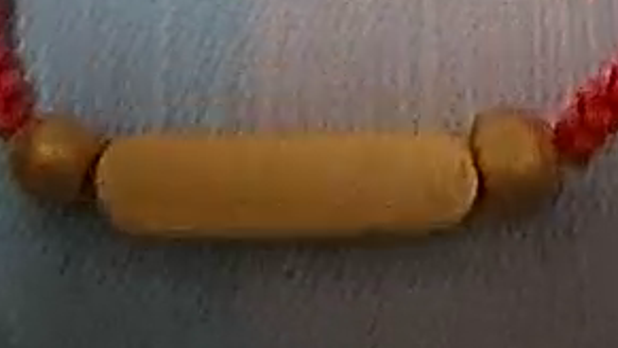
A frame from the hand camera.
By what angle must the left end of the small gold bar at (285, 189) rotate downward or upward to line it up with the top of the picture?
0°
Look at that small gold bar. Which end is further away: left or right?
Left
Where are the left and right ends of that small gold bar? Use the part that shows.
(94, 184) and (477, 182)
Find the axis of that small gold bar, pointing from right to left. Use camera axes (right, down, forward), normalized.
(-0.99, 0.04, 0.14)
